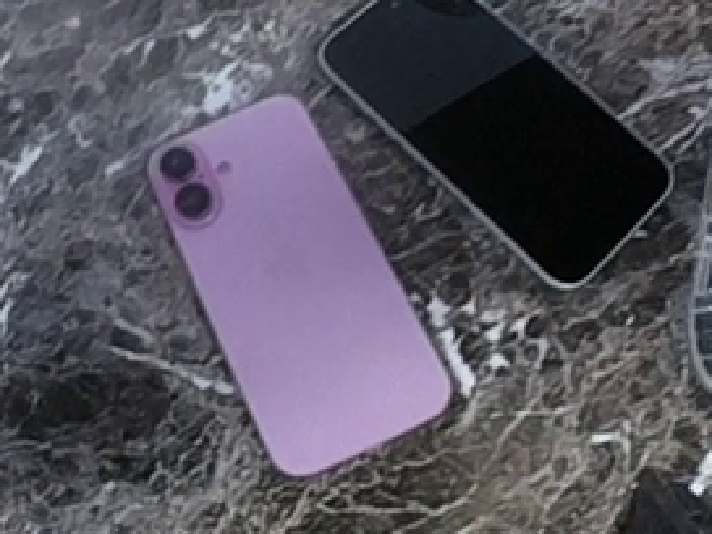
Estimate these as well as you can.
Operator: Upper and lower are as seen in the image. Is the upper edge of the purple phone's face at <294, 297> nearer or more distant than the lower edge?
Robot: More distant
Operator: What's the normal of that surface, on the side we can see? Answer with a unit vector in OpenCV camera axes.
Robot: (-0.03, -0.31, -0.95)
